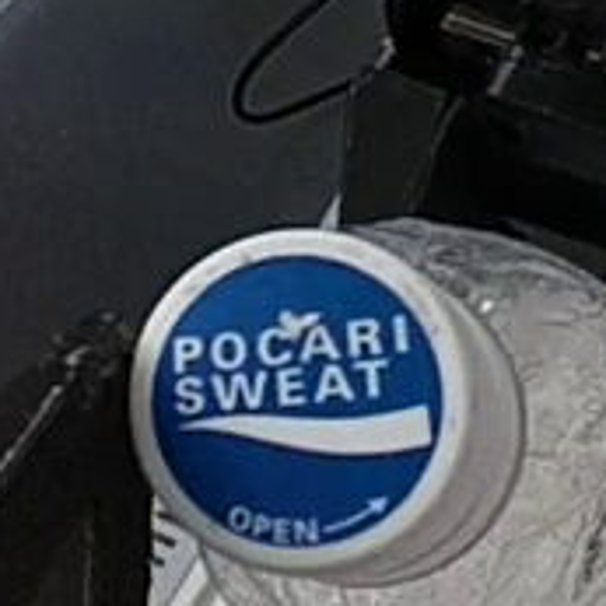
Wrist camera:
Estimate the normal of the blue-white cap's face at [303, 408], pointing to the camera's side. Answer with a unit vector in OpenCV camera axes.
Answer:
[-0.34, -0.04, -0.94]
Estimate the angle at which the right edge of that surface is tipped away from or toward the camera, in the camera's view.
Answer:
Toward the camera by 20 deg.
